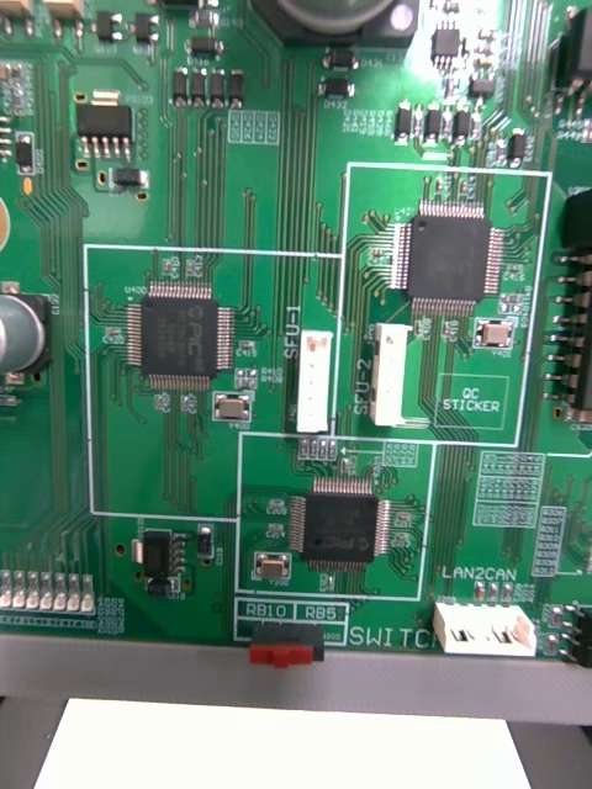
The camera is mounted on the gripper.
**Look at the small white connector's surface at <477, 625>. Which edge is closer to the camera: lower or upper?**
The lower edge.

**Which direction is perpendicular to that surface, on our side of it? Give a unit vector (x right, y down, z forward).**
(0.04, -0.78, -0.63)

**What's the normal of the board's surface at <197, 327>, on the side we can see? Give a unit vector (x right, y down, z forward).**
(-0.01, 0.17, -0.99)

